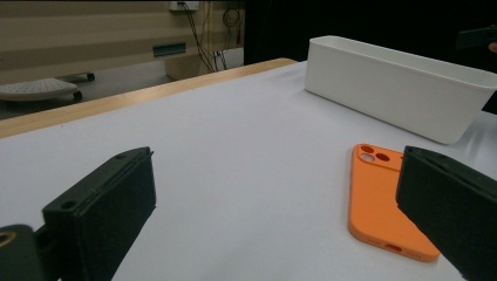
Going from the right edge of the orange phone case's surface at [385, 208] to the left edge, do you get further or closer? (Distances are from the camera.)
closer

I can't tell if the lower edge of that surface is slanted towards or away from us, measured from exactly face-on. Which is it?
towards

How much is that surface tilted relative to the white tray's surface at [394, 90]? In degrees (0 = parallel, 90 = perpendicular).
87°

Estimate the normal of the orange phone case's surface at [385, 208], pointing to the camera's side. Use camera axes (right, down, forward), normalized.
(0.07, -0.82, -0.56)

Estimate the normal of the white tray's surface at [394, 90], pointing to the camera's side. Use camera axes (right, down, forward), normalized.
(-0.69, 0.41, -0.59)

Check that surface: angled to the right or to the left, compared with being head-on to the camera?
left

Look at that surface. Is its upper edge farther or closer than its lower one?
closer

